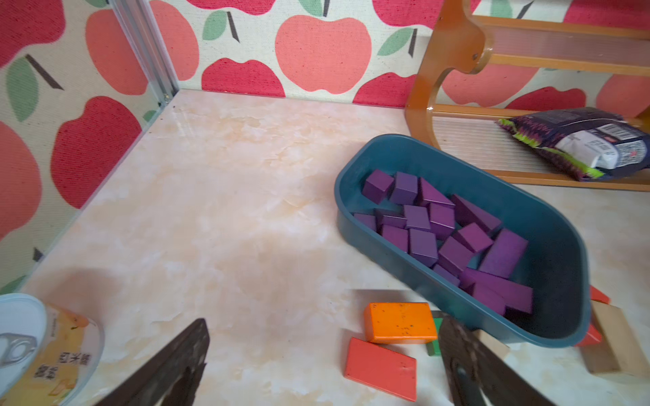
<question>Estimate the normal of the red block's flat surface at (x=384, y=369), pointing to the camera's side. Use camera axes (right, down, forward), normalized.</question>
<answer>(0.07, -0.56, -0.82)</answer>
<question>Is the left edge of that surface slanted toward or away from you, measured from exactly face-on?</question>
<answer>toward</answer>
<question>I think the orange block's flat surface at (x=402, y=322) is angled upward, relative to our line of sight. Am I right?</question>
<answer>yes</answer>
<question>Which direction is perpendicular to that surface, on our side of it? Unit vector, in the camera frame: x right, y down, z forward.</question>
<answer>(0.07, -0.58, -0.81)</answer>
